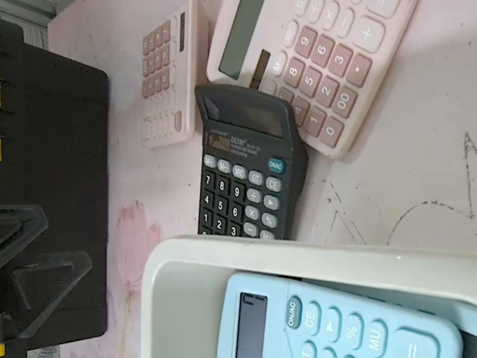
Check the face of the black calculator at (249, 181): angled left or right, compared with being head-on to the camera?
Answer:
Left.
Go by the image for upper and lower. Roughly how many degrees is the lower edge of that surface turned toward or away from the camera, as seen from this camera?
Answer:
3° away.
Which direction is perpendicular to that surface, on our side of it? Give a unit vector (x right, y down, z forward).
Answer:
x=-0.77, y=0.03, z=-0.63
